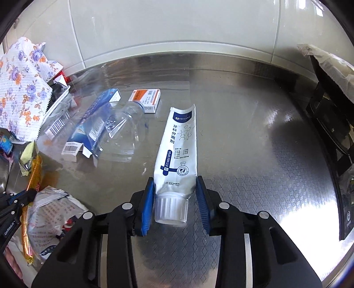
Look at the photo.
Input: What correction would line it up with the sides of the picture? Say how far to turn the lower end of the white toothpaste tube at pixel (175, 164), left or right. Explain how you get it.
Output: Ends: lower (166, 225); upper (184, 103)
Result: Turn it right by 8°
